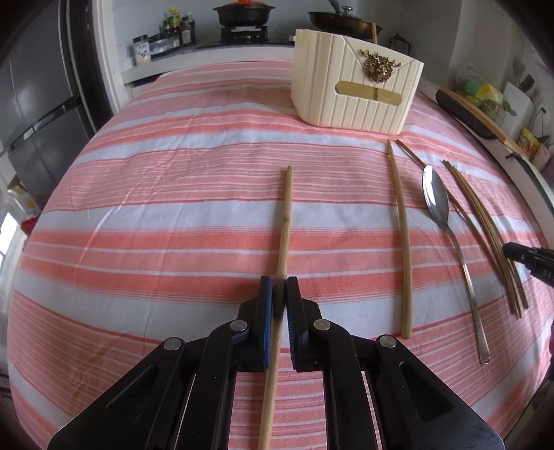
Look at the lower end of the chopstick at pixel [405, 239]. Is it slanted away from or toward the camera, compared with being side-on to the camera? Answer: toward
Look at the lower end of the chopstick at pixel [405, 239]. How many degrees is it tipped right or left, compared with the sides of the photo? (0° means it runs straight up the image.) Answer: 5 deg right
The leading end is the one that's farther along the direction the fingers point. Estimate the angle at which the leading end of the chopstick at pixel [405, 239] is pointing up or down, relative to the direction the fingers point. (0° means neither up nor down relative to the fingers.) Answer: 40 deg up
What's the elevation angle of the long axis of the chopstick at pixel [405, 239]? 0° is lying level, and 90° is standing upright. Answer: 0 deg
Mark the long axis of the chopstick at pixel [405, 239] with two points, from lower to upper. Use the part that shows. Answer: [404, 339] and [387, 140]
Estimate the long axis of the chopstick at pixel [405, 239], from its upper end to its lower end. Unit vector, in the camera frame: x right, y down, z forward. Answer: (-0.27, 0.78, -0.57)
